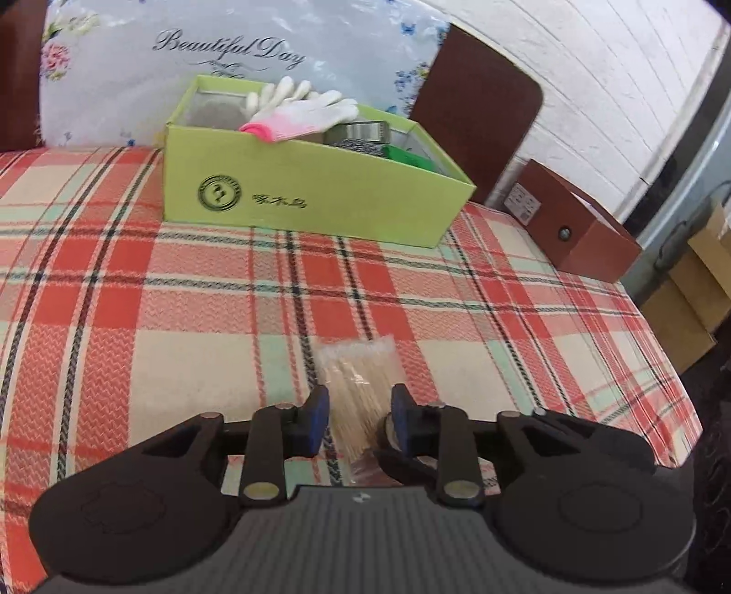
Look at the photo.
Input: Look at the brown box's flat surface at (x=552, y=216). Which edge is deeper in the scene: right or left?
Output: Left
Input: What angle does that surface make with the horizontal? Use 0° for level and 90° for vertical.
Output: 90°
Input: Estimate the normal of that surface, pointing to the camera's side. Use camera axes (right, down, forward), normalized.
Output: x=-0.88, y=-0.03, z=-0.47
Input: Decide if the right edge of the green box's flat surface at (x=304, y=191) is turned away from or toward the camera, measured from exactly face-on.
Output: Away
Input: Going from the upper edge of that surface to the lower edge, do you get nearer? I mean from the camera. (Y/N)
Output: N
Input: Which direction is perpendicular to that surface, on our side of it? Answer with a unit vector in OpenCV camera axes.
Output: x=0.25, y=0.79, z=-0.57
